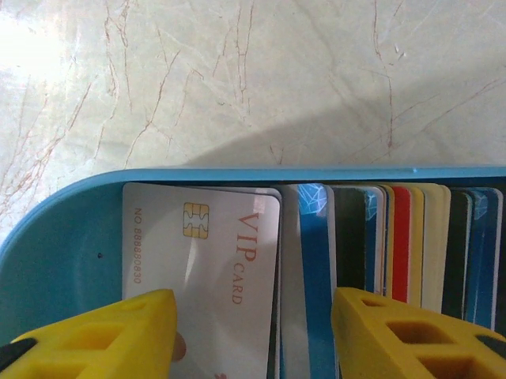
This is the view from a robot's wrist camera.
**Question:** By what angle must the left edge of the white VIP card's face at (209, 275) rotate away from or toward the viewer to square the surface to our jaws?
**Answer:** turn it 12 degrees toward the viewer

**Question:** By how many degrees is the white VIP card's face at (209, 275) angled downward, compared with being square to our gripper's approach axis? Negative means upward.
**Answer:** -19

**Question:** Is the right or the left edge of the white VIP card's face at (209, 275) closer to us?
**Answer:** right

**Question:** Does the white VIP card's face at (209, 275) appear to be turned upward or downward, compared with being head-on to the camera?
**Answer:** down

